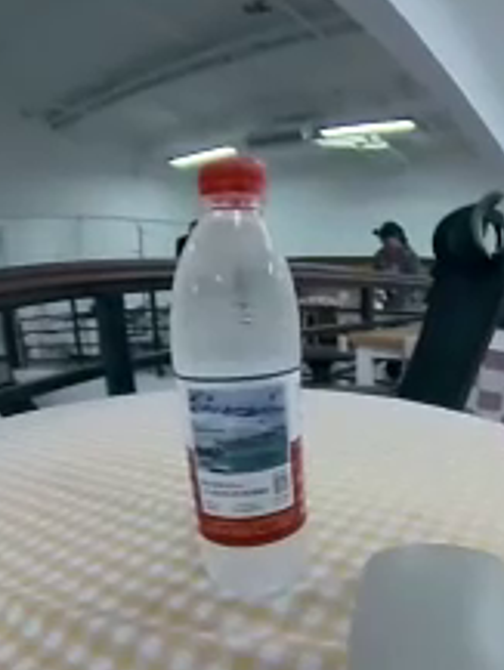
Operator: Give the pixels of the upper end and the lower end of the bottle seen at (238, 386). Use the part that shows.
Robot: (229, 158) and (266, 596)
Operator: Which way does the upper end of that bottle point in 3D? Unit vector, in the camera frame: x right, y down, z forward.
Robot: x=-0.06, y=-1.00, z=0.00
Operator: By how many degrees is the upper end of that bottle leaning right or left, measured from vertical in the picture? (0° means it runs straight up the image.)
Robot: left by 5 degrees
